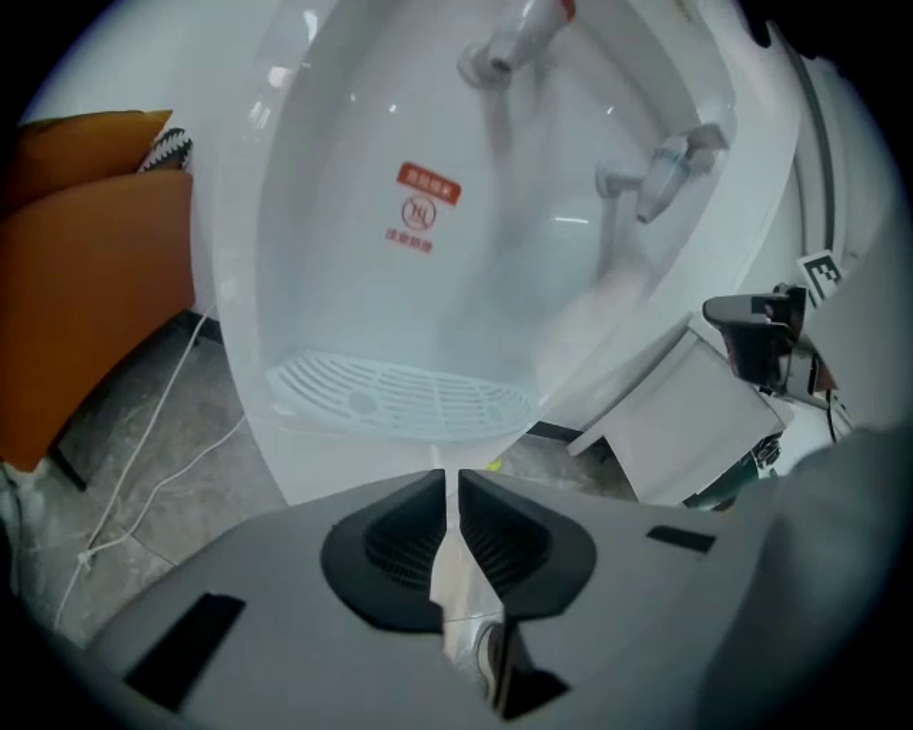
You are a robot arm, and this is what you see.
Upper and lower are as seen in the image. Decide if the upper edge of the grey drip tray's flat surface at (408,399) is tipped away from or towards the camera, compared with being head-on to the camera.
away
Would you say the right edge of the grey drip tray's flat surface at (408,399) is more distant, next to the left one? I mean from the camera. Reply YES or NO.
YES
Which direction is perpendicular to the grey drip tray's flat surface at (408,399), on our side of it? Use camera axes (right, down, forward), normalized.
x=0.47, y=-0.62, z=-0.63
